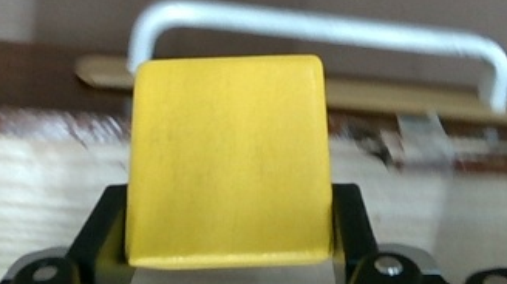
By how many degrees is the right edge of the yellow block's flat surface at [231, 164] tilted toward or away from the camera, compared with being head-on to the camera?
4° toward
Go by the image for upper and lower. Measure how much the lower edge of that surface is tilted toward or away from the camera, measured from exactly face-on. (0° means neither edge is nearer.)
3° toward
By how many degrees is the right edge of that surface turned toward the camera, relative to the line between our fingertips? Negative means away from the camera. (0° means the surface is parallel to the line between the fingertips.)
0
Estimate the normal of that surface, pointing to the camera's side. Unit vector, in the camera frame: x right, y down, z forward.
[-0.03, -0.09, -1.00]
